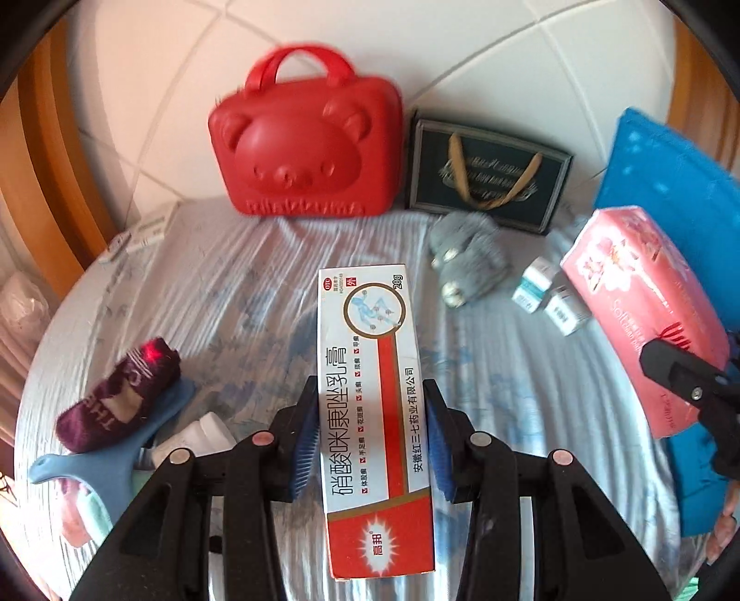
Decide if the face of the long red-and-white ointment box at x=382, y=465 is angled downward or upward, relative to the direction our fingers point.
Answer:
Upward
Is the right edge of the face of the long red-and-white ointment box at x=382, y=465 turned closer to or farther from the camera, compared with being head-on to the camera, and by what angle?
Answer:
5 deg farther from the camera
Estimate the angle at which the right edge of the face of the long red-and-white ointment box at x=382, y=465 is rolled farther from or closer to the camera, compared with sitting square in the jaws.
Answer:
2 deg farther from the camera
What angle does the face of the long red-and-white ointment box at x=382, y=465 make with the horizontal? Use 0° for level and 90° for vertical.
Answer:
16 deg
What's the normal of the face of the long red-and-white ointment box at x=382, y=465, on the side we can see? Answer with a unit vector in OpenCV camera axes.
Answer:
[0.04, -0.44, -0.90]
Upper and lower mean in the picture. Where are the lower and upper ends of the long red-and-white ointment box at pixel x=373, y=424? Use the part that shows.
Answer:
x=378, y=579 and x=367, y=266
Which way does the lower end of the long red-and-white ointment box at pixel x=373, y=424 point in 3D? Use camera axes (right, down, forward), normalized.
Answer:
[0.03, 0.89, -0.46]
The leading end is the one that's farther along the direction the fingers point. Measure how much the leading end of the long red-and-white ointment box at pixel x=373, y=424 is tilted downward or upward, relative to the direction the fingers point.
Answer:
50 deg upward
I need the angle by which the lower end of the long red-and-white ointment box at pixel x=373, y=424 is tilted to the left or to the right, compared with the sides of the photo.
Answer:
2 deg to the right
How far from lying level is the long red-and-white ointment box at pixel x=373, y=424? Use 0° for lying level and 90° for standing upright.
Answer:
14 deg
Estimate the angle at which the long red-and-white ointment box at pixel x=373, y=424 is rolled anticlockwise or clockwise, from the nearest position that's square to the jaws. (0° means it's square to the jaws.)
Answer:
2 deg anticlockwise
